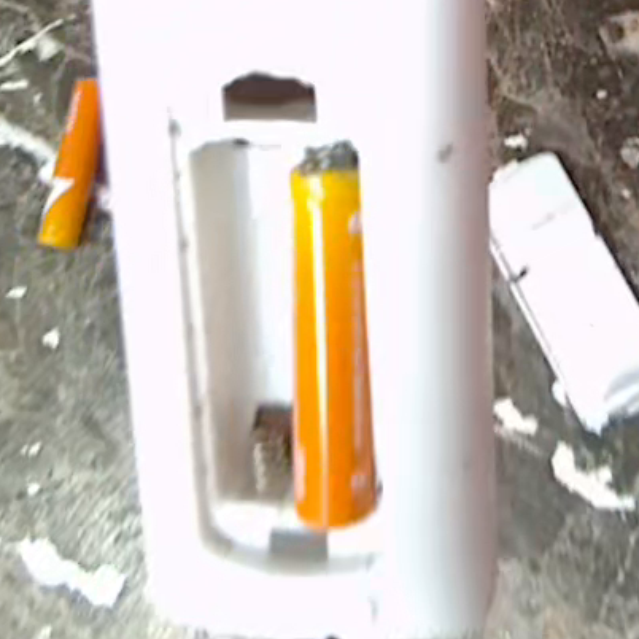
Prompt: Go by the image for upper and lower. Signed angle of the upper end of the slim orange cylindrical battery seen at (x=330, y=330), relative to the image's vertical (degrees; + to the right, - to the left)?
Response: -2

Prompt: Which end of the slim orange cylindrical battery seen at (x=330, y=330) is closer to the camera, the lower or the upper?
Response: The upper end

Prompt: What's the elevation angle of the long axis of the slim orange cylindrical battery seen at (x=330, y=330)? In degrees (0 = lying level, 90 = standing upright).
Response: 23 deg

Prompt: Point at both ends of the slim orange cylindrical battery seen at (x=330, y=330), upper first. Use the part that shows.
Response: (x=324, y=145) and (x=336, y=527)

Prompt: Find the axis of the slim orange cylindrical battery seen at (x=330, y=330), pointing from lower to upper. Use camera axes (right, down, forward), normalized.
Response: [-0.05, -0.93, -0.37]

